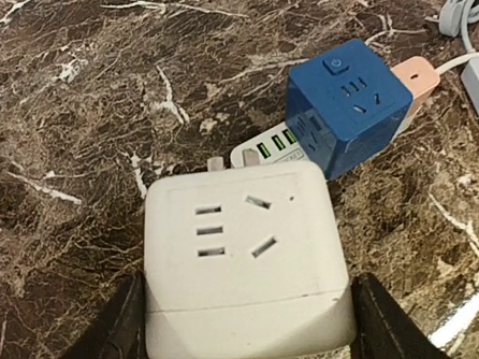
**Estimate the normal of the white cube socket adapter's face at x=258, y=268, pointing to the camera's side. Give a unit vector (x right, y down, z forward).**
[-0.08, -0.47, -0.88]

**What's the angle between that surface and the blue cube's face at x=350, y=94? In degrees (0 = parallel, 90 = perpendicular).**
7°

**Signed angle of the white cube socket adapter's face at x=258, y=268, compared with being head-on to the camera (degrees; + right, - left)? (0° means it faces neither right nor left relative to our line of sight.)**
-2

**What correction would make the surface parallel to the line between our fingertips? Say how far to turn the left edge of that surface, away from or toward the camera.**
turn it 3° toward the camera

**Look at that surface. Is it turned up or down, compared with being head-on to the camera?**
up

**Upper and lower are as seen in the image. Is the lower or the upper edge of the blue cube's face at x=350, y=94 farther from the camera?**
the upper edge

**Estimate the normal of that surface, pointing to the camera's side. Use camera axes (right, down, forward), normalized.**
[-0.07, -0.36, -0.93]

